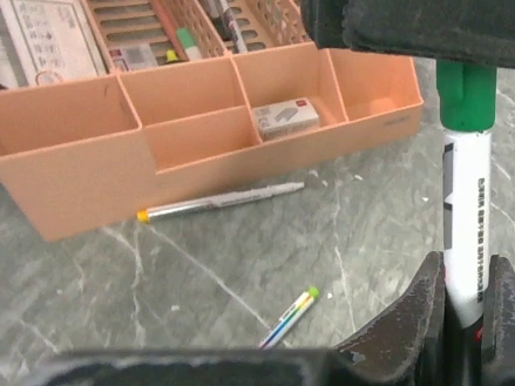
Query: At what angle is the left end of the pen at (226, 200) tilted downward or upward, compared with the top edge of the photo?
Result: Down by 10 degrees
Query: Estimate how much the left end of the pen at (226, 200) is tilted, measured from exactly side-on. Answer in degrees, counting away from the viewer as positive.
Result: -3
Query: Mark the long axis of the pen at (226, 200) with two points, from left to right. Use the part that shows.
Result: (137, 216) and (304, 185)
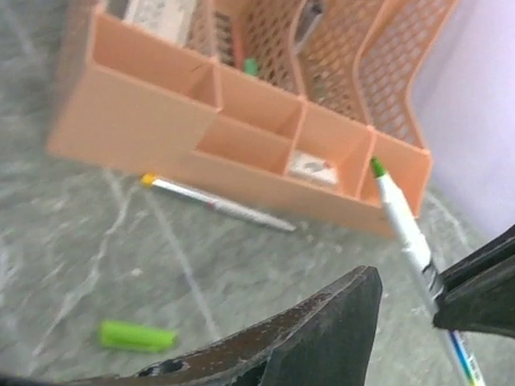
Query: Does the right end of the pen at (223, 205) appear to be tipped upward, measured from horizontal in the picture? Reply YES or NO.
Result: NO
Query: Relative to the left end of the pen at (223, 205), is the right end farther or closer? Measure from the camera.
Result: Farther
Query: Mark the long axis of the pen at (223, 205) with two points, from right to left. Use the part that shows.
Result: (294, 230) and (143, 176)
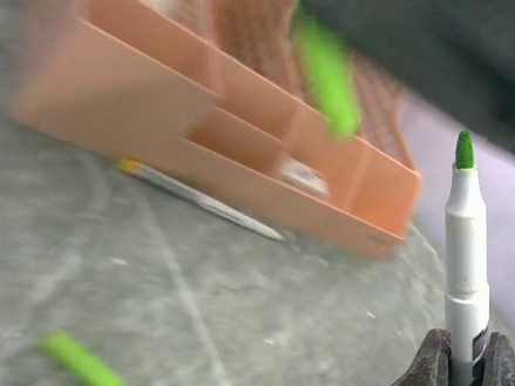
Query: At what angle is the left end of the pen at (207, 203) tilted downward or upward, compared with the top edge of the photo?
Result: Up by 26 degrees
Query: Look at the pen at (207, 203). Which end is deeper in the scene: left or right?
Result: Right
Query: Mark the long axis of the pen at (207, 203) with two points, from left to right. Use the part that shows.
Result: (119, 160) and (283, 239)
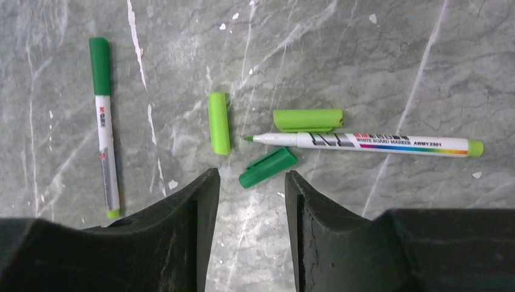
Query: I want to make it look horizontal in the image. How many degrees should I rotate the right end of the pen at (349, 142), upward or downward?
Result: Turn it up by 3 degrees
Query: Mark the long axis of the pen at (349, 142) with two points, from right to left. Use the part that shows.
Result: (483, 149) and (245, 137)
